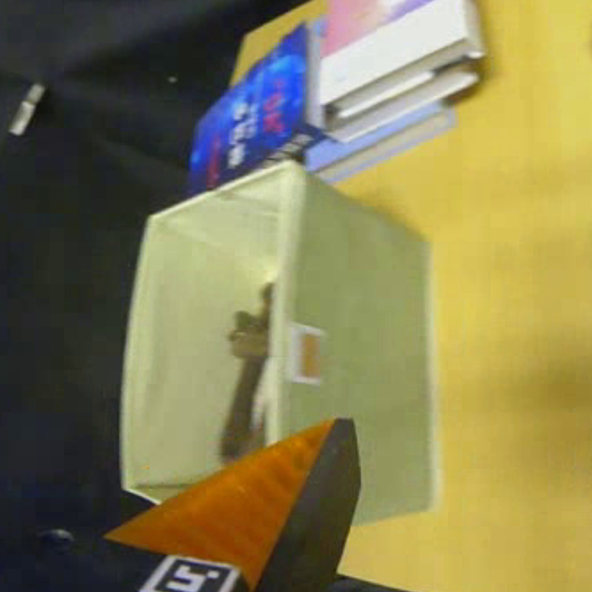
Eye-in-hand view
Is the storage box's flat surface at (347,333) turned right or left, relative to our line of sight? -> right
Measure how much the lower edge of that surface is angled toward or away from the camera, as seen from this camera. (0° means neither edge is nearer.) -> 8 degrees toward the camera
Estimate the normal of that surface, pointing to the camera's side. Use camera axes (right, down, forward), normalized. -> x=0.73, y=-0.11, z=-0.67
